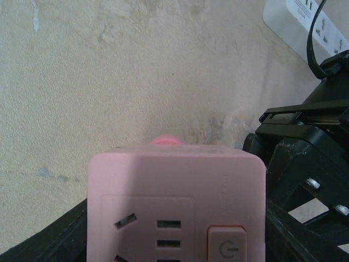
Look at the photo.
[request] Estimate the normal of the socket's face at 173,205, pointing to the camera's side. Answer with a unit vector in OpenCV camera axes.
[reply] x=0.02, y=-0.04, z=-1.00
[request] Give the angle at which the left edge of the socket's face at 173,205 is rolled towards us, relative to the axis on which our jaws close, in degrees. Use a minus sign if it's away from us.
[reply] 2
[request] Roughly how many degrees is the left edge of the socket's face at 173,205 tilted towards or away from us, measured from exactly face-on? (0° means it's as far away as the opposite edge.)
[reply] 1° towards.
